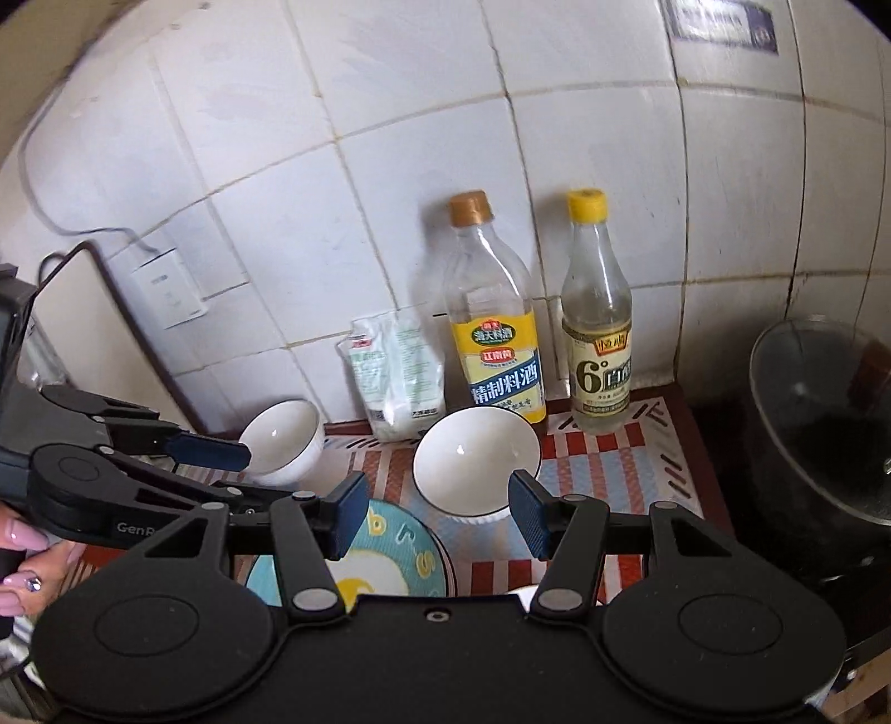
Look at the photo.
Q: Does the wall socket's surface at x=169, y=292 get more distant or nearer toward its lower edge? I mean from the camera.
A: more distant
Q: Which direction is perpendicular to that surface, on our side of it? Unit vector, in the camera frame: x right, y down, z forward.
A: [-0.06, 0.60, -0.80]
